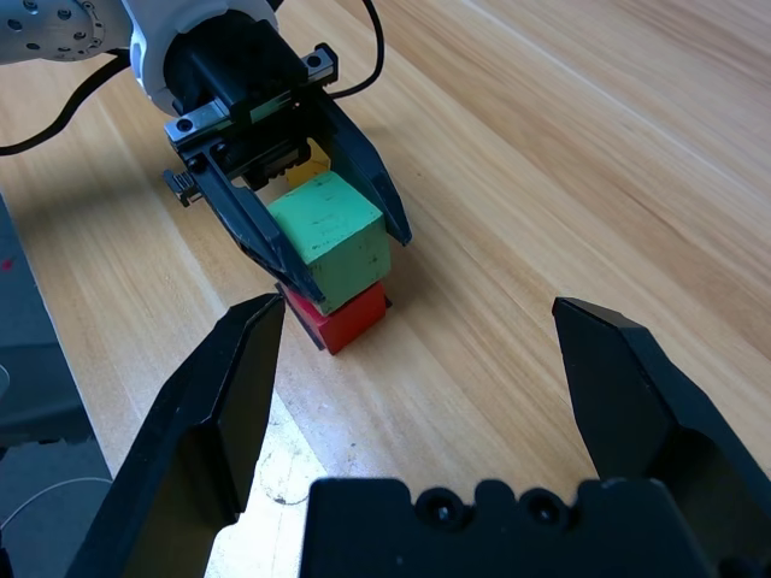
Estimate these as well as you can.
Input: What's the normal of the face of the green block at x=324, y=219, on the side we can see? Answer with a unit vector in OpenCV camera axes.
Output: x=-0.08, y=-0.55, z=-0.83
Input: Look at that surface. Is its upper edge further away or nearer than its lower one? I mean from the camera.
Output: further away
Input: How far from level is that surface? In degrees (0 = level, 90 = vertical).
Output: 4°
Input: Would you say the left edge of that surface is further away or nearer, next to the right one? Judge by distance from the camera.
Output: further away
